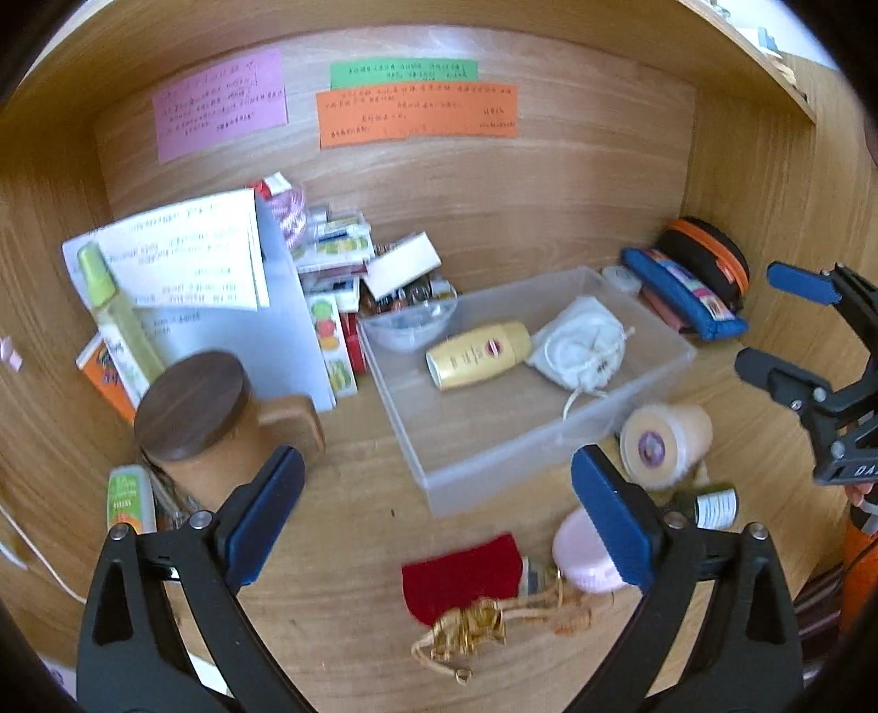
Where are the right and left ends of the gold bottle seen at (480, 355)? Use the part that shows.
(530, 337) and (430, 373)
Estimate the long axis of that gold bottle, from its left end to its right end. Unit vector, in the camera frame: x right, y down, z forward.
(0.91, -0.32, 0.25)
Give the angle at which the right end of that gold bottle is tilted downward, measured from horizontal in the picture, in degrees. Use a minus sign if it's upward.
-20
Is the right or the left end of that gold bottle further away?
The right end.
